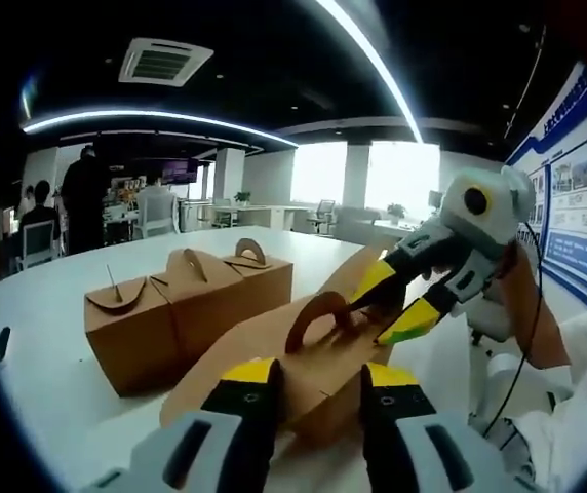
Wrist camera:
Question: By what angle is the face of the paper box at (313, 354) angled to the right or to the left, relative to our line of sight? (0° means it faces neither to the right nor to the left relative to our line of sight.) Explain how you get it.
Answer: Normal (right, down, forward): x=0.02, y=-0.96, z=-0.27
Result: 4 deg right

